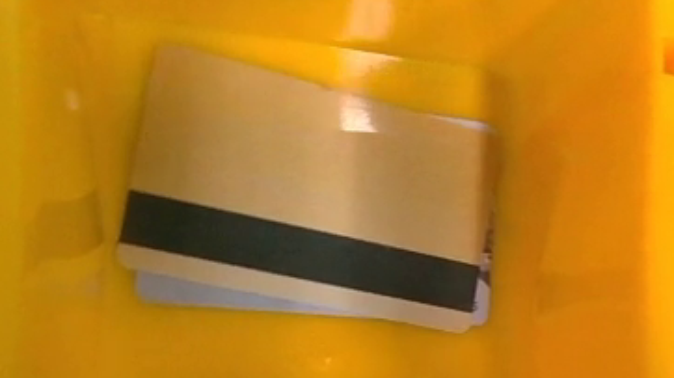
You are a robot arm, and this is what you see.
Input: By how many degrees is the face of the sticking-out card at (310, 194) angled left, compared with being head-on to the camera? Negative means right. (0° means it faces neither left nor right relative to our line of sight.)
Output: -7
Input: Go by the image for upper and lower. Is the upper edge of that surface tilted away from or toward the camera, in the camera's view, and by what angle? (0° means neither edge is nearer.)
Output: Away by 13°.
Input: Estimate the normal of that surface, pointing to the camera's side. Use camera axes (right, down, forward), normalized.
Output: x=0.14, y=-0.23, z=-0.96
